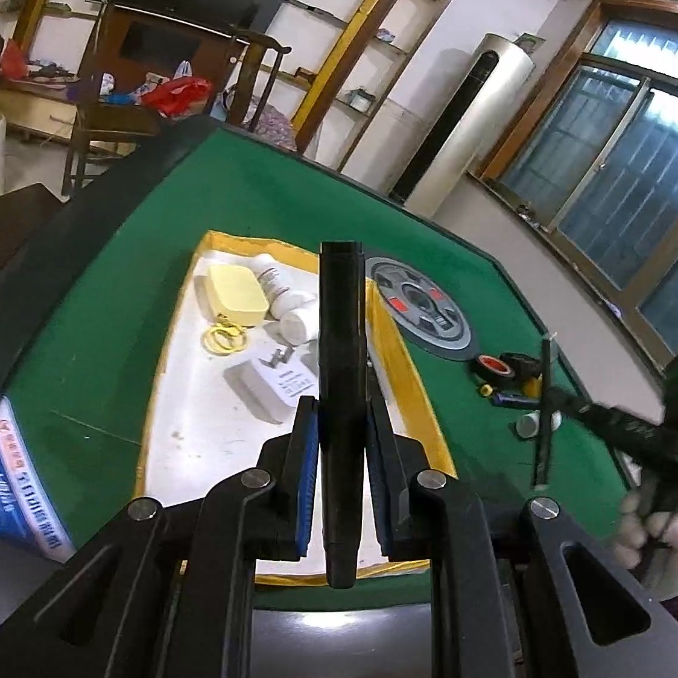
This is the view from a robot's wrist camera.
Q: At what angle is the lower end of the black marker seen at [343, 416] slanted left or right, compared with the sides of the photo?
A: 0°.
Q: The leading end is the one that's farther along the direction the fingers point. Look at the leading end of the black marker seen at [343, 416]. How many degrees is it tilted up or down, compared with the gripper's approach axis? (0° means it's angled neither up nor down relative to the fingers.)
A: 65° up.
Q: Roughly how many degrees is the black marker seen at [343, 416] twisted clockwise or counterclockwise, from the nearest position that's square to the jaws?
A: 0°.
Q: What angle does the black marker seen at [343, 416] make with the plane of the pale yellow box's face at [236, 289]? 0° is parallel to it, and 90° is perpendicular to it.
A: 36°.
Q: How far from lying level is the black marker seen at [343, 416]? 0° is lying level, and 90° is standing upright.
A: 38°.
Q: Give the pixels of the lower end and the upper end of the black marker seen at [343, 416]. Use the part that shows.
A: [342, 589] and [343, 241]
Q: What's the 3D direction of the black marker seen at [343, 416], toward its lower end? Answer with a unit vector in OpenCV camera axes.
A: [0.00, 1.00, -0.09]
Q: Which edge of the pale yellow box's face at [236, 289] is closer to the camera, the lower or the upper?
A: Lower.
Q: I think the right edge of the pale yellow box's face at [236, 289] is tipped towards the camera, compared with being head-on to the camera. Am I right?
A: No.
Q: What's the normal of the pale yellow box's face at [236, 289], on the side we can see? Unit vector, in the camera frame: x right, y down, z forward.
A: [0.49, -0.64, -0.59]
